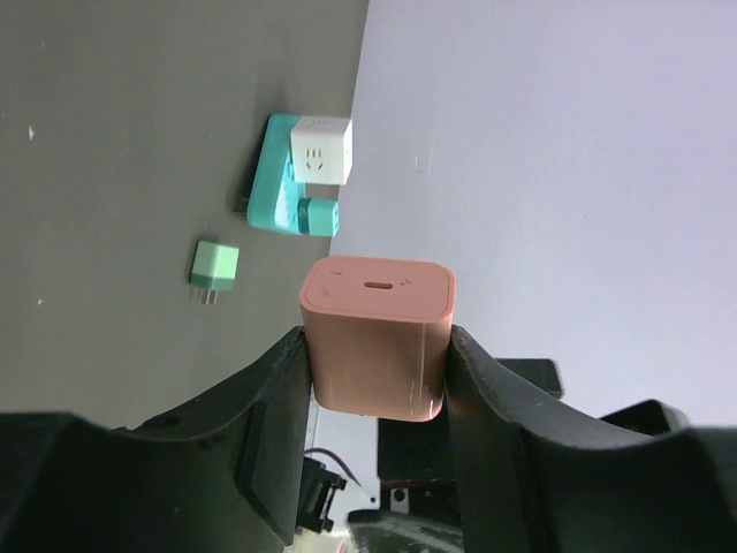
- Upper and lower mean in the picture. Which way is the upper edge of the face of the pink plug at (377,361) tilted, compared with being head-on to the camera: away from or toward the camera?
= Toward.
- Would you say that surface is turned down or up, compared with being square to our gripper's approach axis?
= Up.
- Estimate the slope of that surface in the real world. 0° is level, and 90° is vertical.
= 78 deg.
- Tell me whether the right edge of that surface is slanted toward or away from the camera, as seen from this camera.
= Toward.
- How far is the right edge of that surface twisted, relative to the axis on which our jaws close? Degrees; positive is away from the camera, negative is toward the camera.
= -6
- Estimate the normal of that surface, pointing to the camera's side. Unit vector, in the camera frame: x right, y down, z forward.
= (-0.14, 0.59, -0.80)
